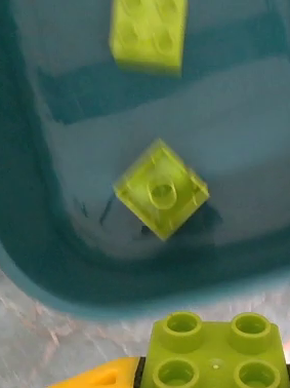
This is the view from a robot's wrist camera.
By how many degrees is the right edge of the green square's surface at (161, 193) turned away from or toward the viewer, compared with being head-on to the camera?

3 degrees toward

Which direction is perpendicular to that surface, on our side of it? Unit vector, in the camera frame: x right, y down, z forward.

[-0.10, -0.04, -0.99]

